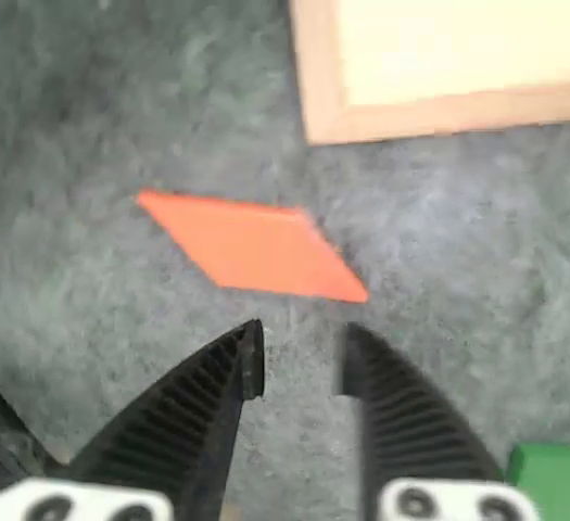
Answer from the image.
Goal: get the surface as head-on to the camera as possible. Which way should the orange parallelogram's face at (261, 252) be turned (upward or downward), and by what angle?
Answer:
turn it up by 26°
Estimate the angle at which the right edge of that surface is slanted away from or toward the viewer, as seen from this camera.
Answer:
toward by 5°
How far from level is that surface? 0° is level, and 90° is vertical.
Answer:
5°
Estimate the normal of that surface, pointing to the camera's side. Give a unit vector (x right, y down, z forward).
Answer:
(-0.03, 0.45, -0.89)
